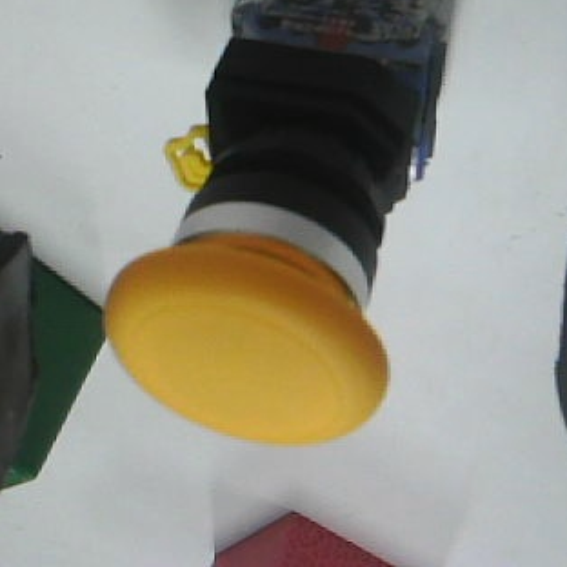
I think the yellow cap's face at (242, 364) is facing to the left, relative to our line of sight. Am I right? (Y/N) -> Y
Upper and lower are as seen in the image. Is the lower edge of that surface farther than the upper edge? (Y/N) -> Y
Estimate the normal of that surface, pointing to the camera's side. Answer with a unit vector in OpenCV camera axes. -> x=-0.23, y=0.78, z=-0.59
